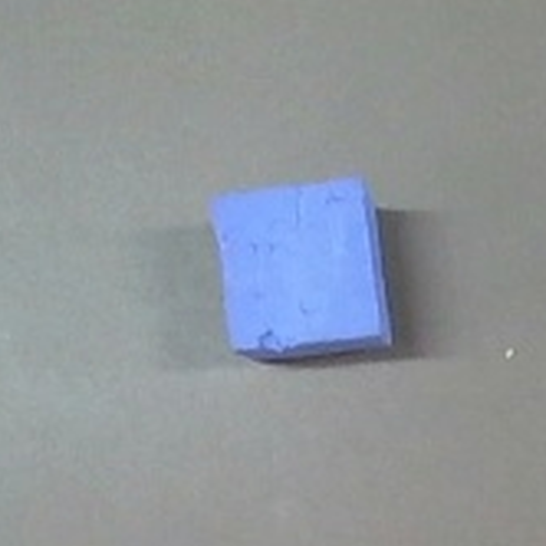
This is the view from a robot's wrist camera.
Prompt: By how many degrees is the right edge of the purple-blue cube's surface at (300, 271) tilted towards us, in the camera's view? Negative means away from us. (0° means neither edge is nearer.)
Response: 8

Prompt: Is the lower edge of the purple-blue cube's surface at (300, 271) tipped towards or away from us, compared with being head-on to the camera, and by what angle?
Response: towards us by 6°

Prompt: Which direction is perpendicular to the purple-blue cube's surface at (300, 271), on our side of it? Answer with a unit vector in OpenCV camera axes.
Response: [-0.15, -0.10, -0.98]

